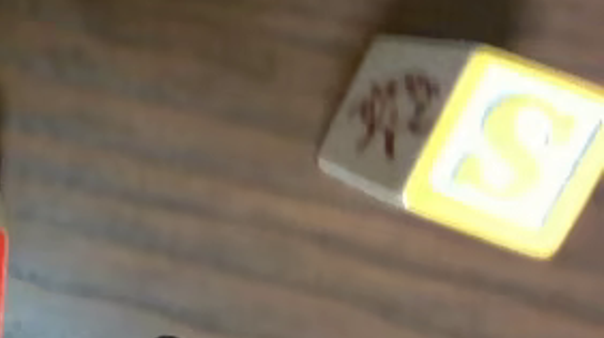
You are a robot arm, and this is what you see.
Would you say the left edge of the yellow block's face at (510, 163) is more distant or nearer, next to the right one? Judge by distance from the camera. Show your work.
Normal (right, down, forward): [0.41, 0.23, -0.88]
Result: nearer
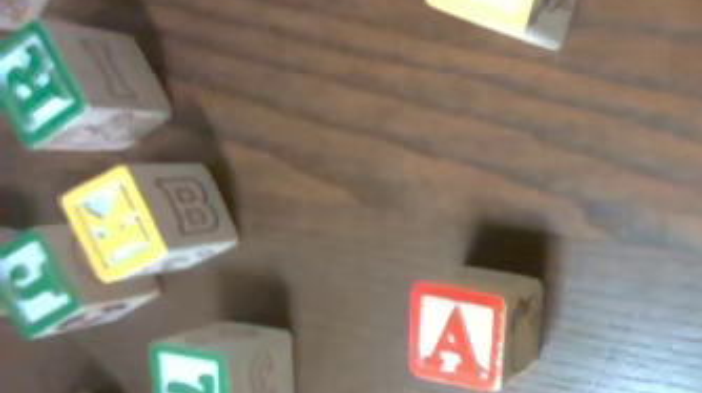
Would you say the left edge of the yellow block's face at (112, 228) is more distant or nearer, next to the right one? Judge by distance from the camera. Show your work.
Normal (right, down, forward): [-0.58, 0.06, -0.81]
Result: more distant
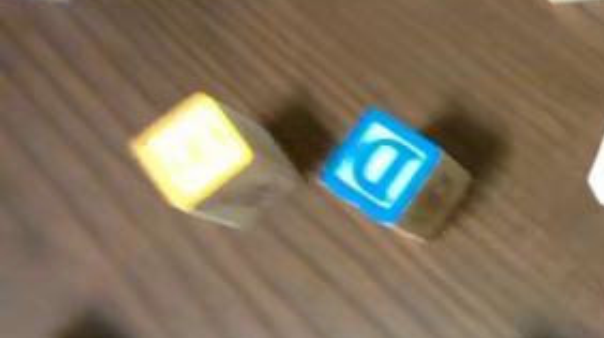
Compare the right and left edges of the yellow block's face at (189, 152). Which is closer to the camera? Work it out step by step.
Normal (right, down, forward): [-0.50, -0.28, -0.82]
Result: right
